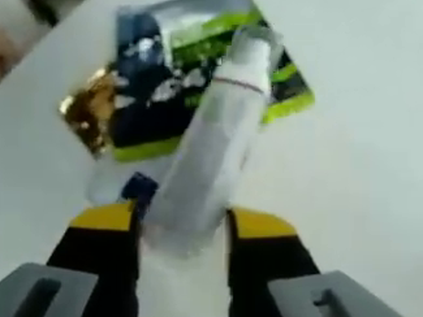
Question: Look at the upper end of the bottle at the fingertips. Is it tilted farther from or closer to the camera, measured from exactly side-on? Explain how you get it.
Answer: Ends: upper 261,26; lower 168,253
Axis, lower to upper (right, down, forward): x=0.37, y=-0.90, z=0.21
Result: farther from the camera

